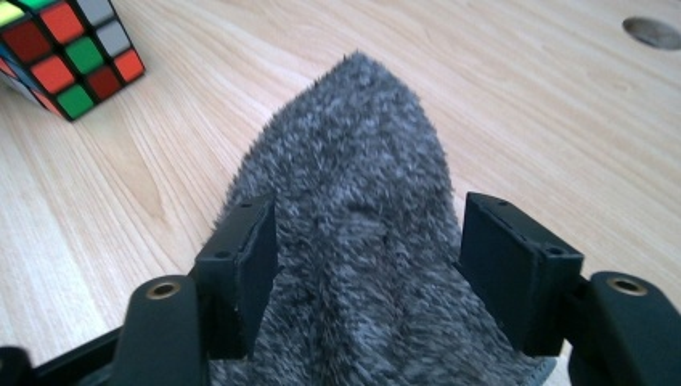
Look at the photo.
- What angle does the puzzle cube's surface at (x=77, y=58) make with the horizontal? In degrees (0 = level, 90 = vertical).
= 87 deg
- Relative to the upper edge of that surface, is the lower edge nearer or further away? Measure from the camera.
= further away
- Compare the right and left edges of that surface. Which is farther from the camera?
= the right edge
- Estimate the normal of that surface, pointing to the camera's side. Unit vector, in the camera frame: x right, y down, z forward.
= (0.84, 0.45, -0.29)
